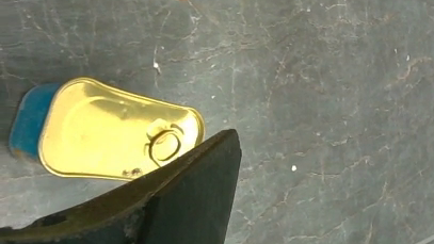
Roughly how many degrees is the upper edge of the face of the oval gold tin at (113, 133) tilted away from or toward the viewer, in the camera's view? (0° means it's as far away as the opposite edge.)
Toward the viewer by 7 degrees.
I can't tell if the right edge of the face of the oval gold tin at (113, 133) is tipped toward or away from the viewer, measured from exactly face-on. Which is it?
Away from the viewer.
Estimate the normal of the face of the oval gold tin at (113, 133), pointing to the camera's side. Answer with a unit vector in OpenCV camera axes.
(0.64, 0.08, -0.76)
